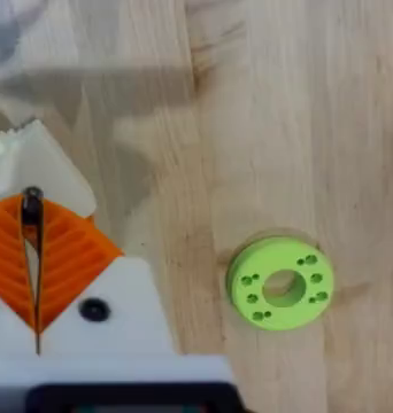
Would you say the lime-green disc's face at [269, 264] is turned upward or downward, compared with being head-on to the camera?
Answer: Downward
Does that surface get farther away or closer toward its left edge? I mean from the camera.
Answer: Closer
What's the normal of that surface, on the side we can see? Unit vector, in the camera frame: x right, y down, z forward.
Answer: [0.28, 0.25, -0.93]
